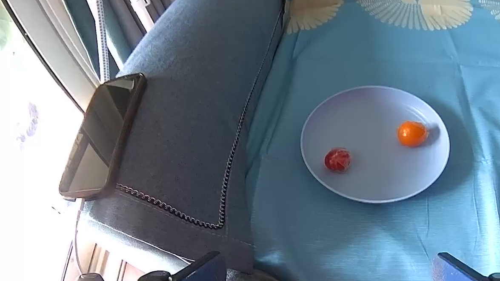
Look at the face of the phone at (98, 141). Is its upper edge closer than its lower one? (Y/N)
N
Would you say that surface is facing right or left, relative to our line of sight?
Left
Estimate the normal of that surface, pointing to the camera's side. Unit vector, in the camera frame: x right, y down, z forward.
[-0.16, -0.60, -0.78]
